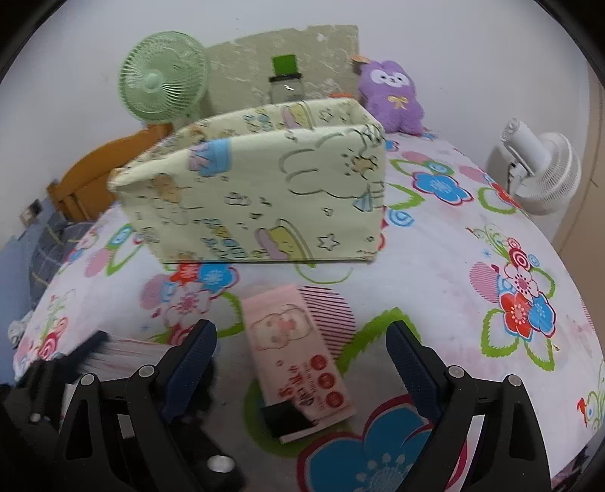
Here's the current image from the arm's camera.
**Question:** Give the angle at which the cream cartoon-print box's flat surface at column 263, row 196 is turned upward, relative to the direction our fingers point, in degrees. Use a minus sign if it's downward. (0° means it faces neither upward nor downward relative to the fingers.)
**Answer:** -32

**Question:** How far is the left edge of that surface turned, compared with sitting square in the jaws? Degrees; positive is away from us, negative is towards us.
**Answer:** 5

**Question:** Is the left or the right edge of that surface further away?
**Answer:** the left edge

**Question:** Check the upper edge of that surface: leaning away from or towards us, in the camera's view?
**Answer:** towards us

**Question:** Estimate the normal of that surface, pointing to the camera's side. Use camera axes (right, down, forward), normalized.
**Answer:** [-0.08, 0.68, -0.73]

